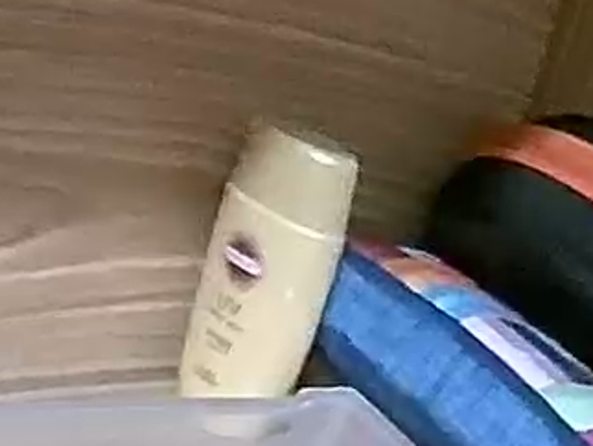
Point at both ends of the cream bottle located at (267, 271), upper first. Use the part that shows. (301, 131) and (230, 411)
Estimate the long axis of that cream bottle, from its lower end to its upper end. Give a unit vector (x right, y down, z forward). [0.26, -0.93, -0.25]
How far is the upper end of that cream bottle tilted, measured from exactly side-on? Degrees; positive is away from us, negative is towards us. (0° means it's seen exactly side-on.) -18
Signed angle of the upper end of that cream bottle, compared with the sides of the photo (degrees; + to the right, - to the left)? 14
